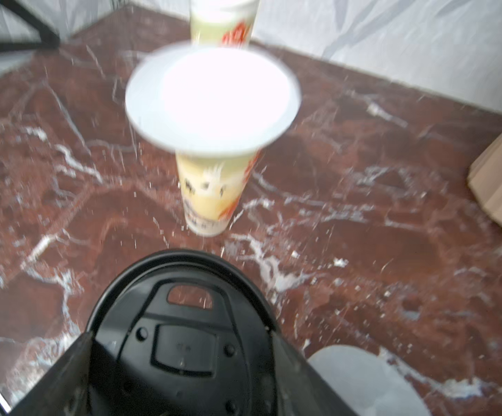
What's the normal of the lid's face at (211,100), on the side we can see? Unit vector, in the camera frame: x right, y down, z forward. (0.22, -0.54, -0.81)
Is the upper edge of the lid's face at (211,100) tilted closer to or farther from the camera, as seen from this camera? Farther.
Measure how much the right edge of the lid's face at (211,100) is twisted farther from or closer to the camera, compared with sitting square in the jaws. 2 degrees closer.
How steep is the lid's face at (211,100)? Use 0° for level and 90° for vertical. 1 degree.
